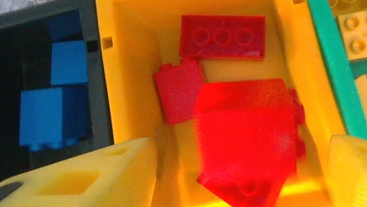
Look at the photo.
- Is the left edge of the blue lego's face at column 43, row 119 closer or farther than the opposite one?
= Farther
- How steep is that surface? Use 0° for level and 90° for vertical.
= 1°
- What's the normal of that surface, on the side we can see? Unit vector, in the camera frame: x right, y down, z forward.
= [-0.23, 0.01, -0.97]
